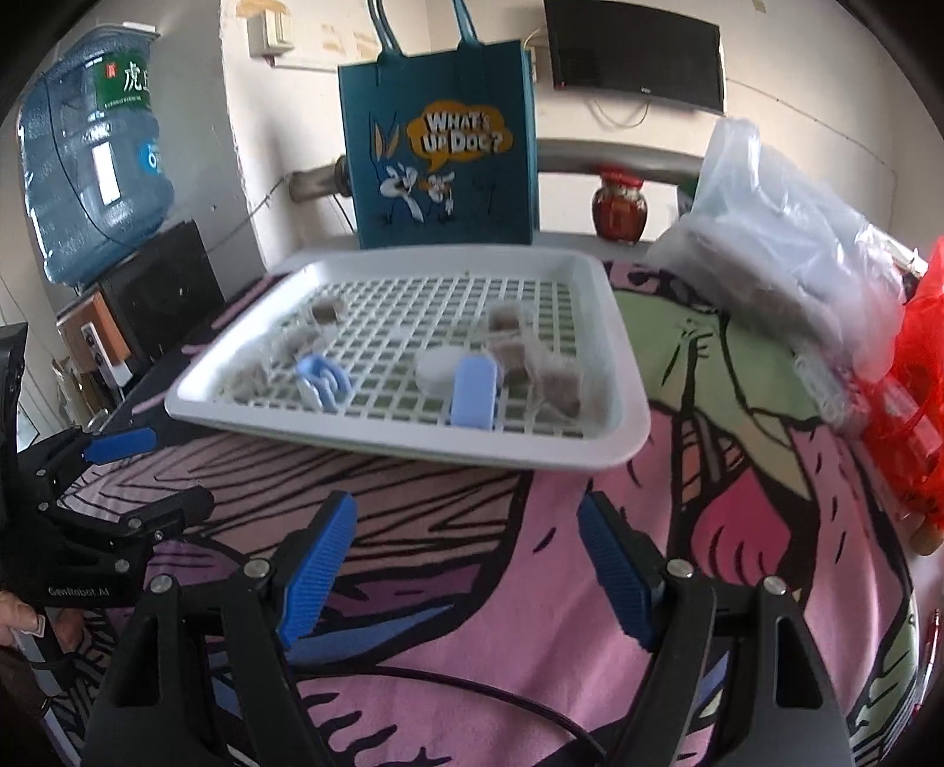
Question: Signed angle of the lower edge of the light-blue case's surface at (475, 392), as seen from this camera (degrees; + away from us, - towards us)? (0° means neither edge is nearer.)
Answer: -21

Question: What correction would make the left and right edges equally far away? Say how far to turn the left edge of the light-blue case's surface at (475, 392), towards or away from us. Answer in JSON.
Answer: {"turn": "towards", "degrees": 2}

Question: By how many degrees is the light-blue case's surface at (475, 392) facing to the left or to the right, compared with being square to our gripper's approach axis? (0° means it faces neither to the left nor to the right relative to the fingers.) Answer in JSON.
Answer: {"direction": "left", "degrees": 4}

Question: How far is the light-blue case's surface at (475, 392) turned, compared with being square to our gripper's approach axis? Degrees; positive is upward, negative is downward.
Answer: 35

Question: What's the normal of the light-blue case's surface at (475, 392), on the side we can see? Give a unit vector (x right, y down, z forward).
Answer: [-0.04, -0.38, -0.92]

